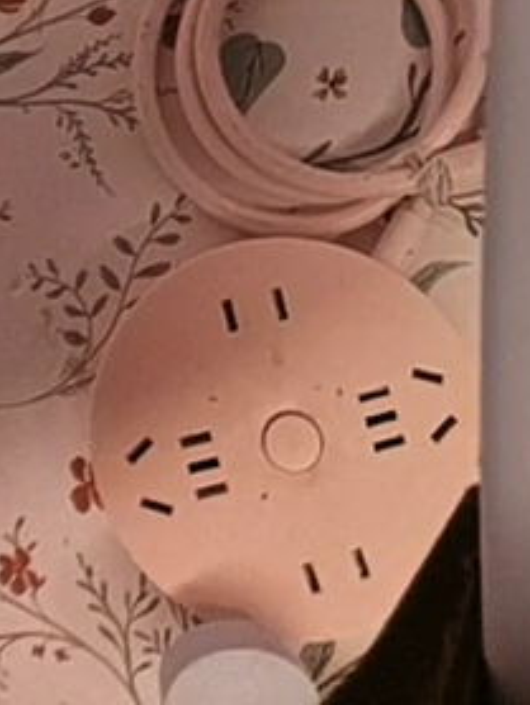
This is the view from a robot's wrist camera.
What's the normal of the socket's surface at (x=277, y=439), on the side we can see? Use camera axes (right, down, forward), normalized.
(-0.01, -0.03, -1.00)
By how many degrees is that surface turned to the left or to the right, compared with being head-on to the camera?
0 deg
